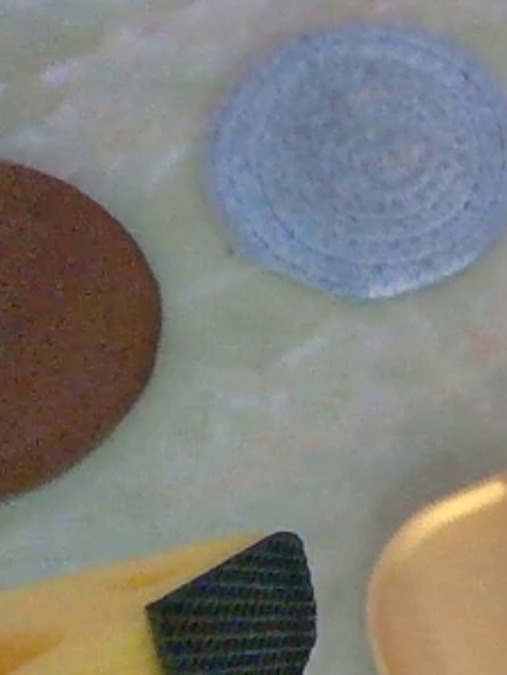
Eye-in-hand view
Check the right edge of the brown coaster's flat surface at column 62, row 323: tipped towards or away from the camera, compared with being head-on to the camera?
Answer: towards the camera
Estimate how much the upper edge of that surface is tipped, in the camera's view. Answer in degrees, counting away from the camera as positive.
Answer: 11
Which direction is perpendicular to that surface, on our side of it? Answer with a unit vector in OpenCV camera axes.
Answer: [-0.14, -0.16, -0.98]
